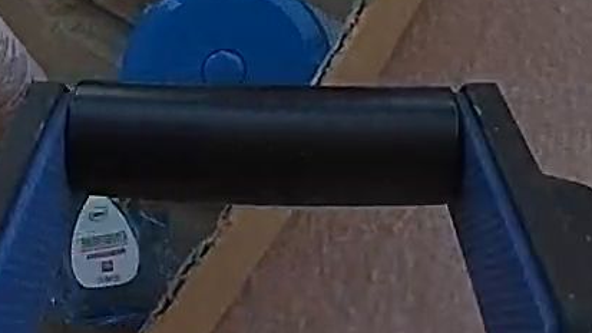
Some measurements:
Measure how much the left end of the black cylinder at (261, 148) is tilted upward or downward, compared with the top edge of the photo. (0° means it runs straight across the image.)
2° upward.
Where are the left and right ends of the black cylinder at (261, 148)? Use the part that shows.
(60, 137) and (463, 149)
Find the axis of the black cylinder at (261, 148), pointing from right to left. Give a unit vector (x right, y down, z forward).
[-1.00, -0.02, -0.03]
